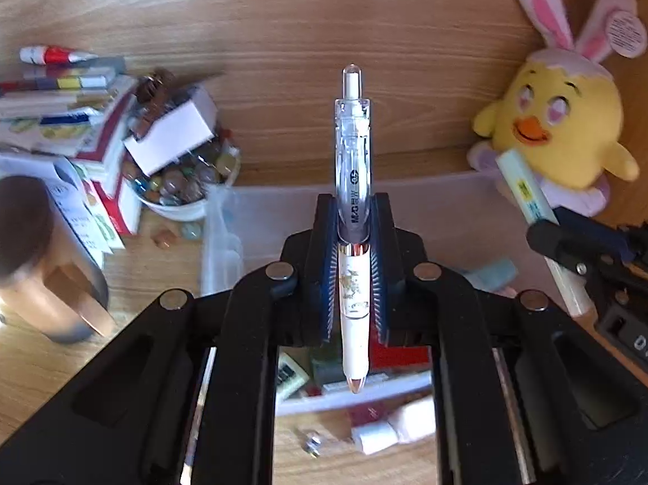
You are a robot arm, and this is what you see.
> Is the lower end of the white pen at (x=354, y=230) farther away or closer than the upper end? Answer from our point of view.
farther away
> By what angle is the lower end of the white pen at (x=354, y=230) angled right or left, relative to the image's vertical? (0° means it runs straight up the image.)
0 degrees
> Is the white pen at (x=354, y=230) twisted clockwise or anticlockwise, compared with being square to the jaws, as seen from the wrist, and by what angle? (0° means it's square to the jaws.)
1 degree anticlockwise
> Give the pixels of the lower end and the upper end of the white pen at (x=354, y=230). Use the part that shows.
(x=355, y=392) and (x=354, y=64)
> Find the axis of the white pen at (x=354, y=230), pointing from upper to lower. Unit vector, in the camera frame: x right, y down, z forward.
(0.02, 0.92, 0.40)
